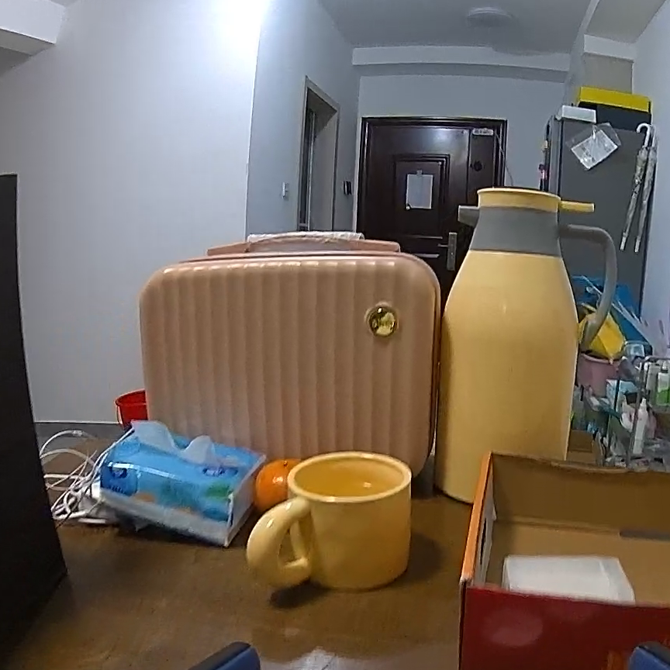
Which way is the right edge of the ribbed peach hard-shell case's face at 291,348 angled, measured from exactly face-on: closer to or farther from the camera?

closer

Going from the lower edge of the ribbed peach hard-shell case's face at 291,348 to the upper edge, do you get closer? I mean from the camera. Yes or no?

yes

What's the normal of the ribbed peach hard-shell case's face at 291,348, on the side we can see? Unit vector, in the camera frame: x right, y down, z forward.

[-0.20, 0.13, -0.97]

